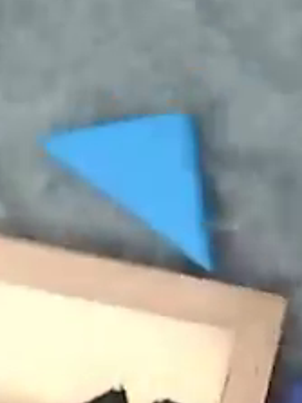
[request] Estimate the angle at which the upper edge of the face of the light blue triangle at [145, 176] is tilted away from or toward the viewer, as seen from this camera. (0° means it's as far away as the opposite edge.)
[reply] Away by 7°.
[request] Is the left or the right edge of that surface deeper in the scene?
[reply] Left.
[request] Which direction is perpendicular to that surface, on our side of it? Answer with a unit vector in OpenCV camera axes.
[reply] x=-0.16, y=-0.09, z=-0.98
